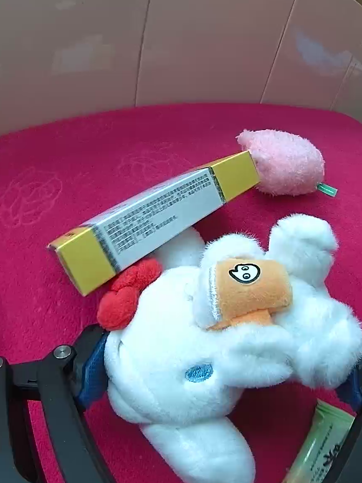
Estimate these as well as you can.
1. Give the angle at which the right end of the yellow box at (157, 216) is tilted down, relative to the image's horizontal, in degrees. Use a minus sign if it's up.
-31
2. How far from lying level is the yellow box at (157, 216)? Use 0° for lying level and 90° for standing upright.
1 degree
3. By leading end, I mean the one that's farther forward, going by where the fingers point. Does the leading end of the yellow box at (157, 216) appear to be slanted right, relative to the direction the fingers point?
Yes
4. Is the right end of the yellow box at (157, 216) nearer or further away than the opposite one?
Further away
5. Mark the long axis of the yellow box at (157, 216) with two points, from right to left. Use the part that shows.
(255, 162) and (63, 275)
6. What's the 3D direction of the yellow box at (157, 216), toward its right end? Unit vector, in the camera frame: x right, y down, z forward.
[0.73, -0.50, 0.47]
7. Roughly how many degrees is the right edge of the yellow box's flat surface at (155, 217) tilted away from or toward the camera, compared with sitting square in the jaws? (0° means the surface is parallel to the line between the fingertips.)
39 degrees away from the camera
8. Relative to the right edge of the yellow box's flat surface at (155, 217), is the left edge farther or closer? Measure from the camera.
Closer
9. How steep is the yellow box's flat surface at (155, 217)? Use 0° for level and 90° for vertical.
40 degrees
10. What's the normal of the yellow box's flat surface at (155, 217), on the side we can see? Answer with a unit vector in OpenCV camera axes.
[0.52, -0.05, -0.85]
